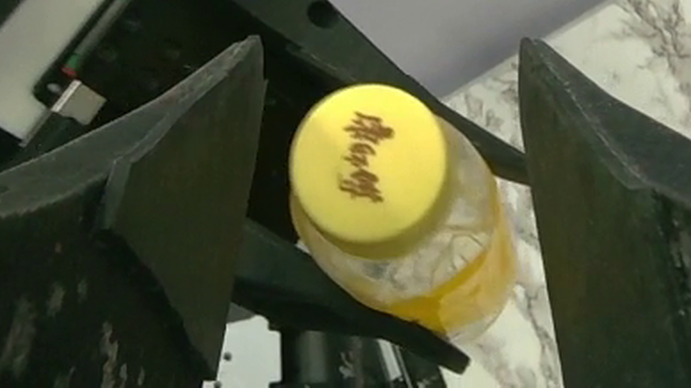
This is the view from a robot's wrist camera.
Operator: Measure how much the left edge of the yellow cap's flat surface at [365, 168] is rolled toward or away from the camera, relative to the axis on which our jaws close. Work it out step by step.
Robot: Normal (right, down, forward): (-0.18, -0.18, -0.97)
Line between the fingertips: (0.99, 0.00, -0.11)
Result: Away from the camera by 4 degrees
